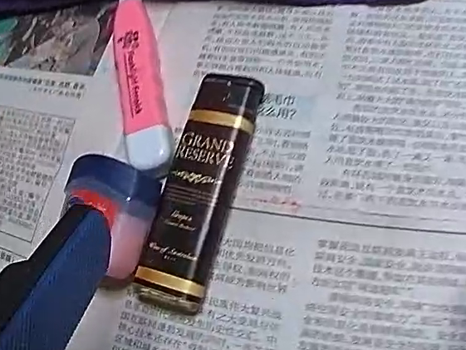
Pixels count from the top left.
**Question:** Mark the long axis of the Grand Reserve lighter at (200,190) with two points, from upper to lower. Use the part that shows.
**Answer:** (239,74) and (163,307)

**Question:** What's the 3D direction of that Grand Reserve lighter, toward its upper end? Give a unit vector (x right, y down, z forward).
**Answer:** [0.29, -0.91, 0.28]

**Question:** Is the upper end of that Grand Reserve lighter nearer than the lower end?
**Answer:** no

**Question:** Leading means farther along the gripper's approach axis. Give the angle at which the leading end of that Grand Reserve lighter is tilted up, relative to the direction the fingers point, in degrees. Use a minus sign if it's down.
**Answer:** 44

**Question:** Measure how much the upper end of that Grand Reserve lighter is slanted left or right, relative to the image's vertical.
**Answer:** 18 deg right

